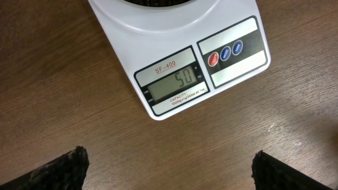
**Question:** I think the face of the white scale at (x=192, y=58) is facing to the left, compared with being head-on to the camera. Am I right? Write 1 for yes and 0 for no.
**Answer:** 0

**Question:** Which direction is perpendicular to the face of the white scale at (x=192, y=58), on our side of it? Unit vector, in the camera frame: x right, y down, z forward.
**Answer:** x=0.11, y=0.26, z=-0.96

